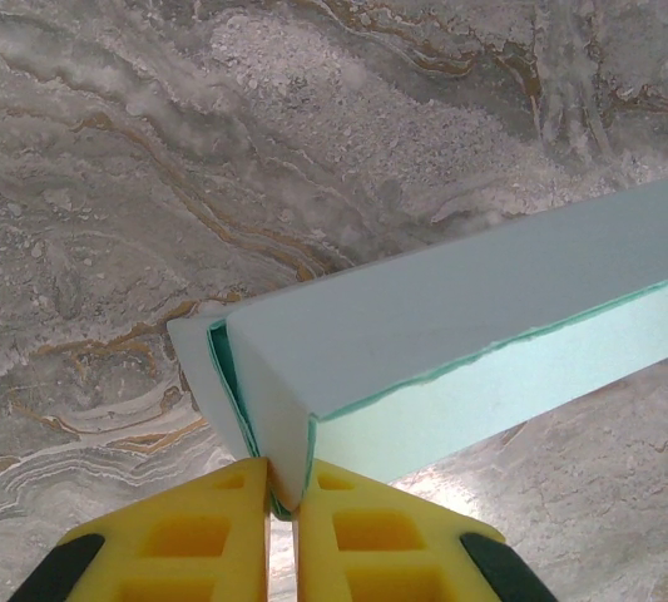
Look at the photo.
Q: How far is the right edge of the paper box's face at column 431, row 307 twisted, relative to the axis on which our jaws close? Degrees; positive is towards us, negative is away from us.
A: 2
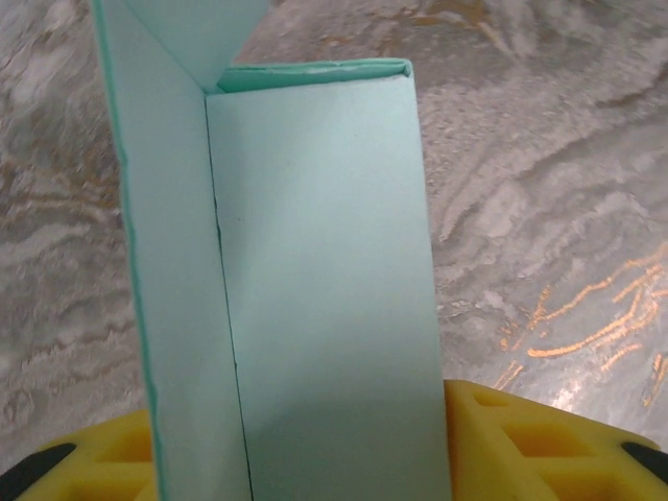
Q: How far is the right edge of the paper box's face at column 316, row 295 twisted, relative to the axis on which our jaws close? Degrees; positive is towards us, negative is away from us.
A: -2
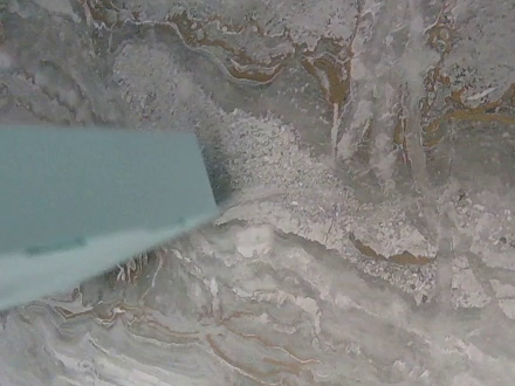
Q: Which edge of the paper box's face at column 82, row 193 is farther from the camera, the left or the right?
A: Right.
